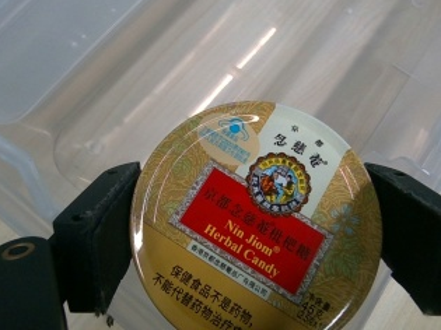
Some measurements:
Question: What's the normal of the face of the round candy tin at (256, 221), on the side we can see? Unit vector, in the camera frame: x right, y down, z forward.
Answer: (0.00, -0.14, -0.99)

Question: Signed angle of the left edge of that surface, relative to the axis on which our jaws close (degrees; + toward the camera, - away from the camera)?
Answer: 1

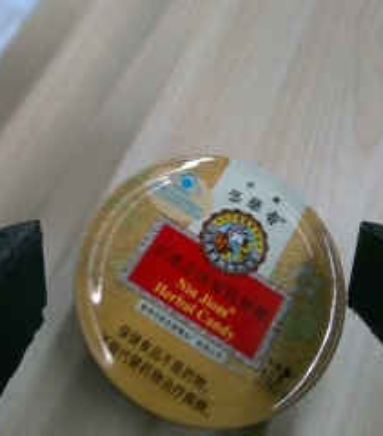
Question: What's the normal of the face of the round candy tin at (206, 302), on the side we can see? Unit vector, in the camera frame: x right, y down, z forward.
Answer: (0.14, -0.34, -0.93)

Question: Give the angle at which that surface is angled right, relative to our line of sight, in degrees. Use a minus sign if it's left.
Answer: 10

